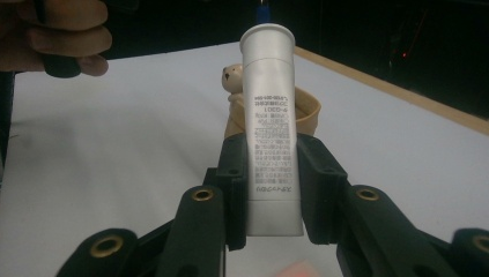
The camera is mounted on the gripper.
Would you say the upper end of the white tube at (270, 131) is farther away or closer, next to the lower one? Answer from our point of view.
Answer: farther away
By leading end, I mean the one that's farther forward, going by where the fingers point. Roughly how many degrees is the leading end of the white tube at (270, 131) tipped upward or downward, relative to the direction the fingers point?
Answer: upward by 55 degrees
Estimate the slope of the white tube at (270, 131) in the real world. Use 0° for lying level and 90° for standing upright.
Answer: 36 degrees
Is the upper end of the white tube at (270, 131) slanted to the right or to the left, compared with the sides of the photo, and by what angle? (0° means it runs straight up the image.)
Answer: to the left by 3 degrees
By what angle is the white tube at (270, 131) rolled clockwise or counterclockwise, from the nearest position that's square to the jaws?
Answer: counterclockwise by 2 degrees
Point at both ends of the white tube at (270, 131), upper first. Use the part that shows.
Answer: (264, 24) and (276, 235)
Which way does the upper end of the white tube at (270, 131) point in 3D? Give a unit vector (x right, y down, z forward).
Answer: [-0.02, -0.95, 0.30]
